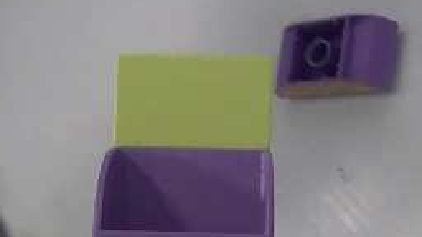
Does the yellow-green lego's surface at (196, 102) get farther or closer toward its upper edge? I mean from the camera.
farther
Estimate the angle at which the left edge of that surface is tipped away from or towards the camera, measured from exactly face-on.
2 deg away from the camera
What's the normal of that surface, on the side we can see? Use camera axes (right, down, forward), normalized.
x=-0.01, y=-0.26, z=-0.97
